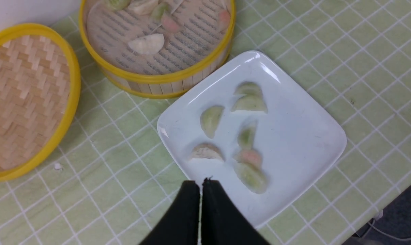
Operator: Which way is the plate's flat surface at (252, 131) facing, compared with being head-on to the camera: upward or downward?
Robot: Upward.
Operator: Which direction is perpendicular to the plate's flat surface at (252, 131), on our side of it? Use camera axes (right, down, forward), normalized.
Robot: (0.03, -0.32, -0.95)
